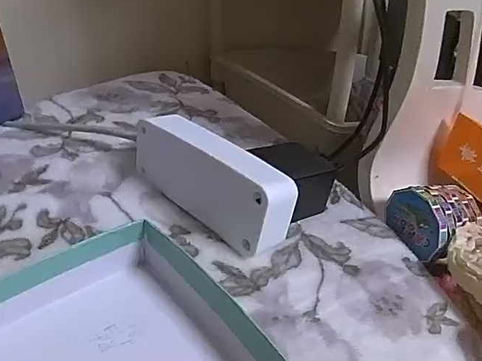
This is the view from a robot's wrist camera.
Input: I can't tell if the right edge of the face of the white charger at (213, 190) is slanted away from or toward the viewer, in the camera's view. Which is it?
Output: toward
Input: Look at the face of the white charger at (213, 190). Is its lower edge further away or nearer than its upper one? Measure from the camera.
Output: further away
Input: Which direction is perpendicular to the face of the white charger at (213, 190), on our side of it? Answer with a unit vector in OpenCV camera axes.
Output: (-0.67, 0.17, -0.72)
